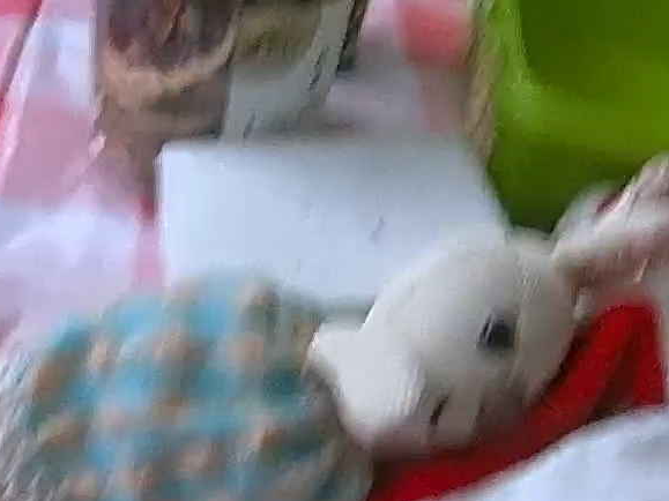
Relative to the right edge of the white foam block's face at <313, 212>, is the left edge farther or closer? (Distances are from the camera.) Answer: closer
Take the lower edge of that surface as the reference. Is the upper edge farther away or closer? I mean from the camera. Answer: farther away
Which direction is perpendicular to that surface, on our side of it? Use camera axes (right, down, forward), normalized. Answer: (0.19, -0.70, -0.69)
